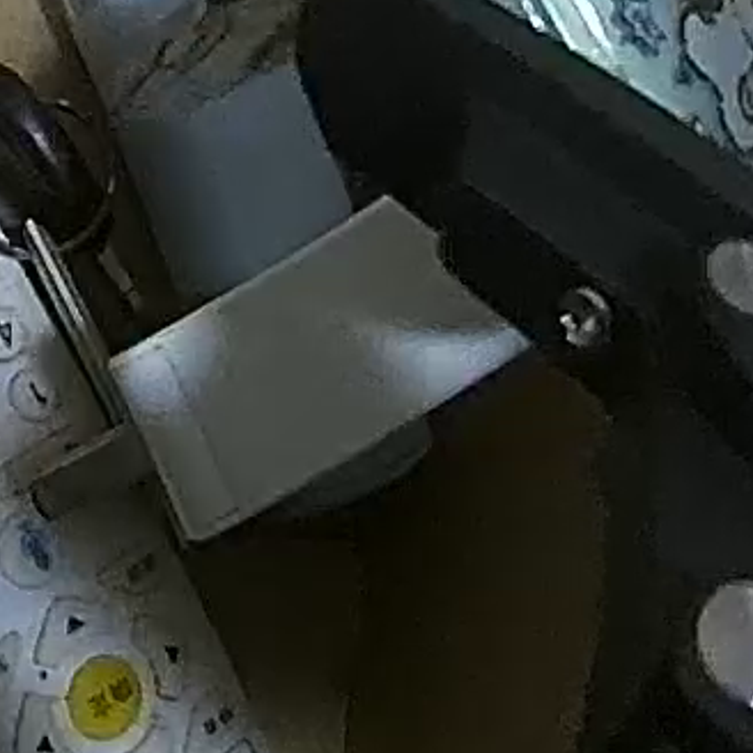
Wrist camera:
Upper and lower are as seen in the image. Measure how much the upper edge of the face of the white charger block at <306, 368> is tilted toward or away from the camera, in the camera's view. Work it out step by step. Normal (right, down, forward): x=0.09, y=0.10, z=-0.99
Result: 6° toward
